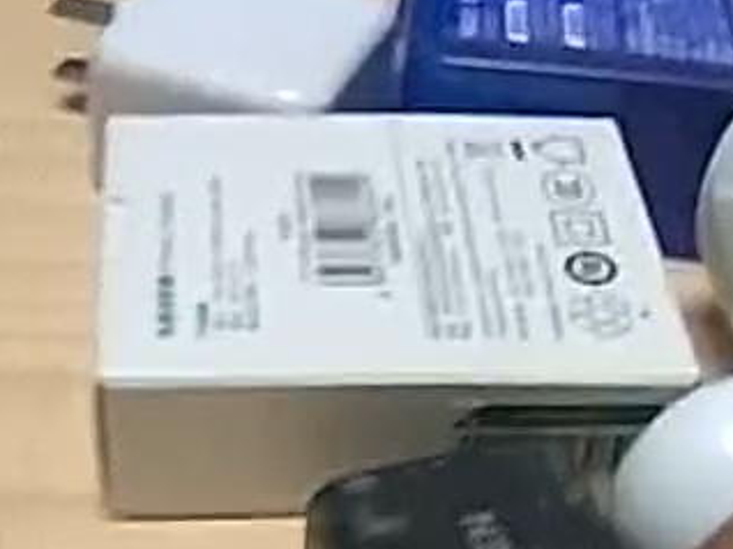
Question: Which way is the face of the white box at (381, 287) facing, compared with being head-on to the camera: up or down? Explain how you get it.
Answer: Normal (right, down, forward): x=0.07, y=-0.76, z=-0.65
Result: up

